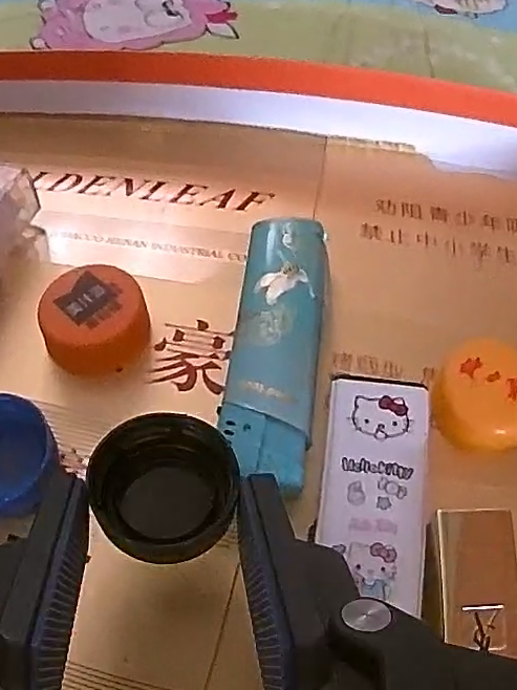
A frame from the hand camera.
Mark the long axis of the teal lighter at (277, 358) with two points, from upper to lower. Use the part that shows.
(293, 217) and (257, 498)
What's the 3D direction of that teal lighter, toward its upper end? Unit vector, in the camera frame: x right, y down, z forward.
(0.12, -0.82, 0.55)
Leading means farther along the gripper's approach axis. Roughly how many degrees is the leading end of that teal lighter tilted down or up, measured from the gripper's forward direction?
up by 41°
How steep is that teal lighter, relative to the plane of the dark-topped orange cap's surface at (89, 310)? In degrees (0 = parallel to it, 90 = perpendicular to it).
2°
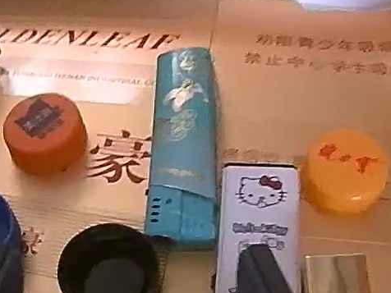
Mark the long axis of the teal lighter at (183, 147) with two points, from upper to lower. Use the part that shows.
(184, 47) and (180, 247)
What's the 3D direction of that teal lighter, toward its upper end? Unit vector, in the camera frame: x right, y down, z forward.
(0.00, -0.81, 0.59)
